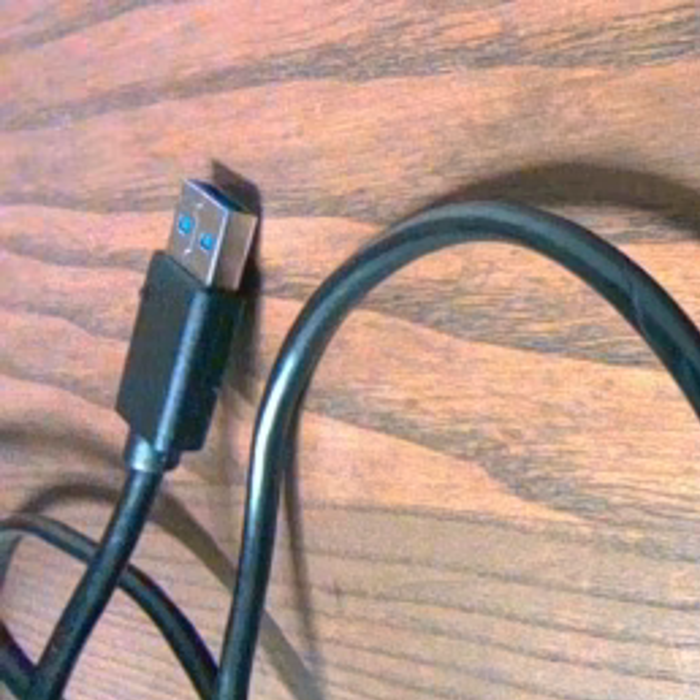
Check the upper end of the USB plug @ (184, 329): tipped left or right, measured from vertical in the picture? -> Right.
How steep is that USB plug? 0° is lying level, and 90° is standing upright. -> 7 deg.
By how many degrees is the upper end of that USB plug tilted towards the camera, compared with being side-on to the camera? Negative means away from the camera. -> 30
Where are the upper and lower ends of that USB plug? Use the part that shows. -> (218, 189) and (150, 469)
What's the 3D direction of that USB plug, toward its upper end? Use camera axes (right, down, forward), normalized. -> [0.27, -0.84, -0.48]
